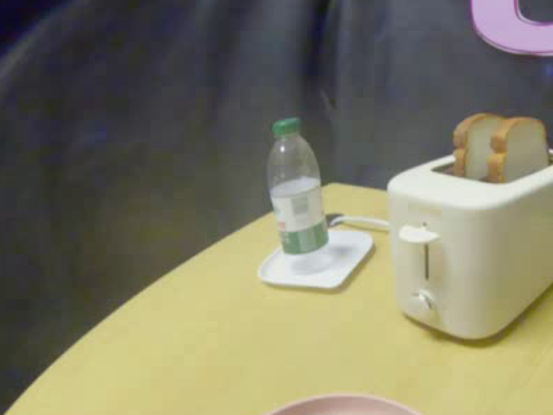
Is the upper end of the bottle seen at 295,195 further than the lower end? No.
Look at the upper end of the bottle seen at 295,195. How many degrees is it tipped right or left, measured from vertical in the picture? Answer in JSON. {"direction": "left", "degrees": 11}
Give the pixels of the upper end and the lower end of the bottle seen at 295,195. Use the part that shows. 284,118 and 313,272
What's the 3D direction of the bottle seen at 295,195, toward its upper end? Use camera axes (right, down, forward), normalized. [-0.24, -0.94, -0.24]
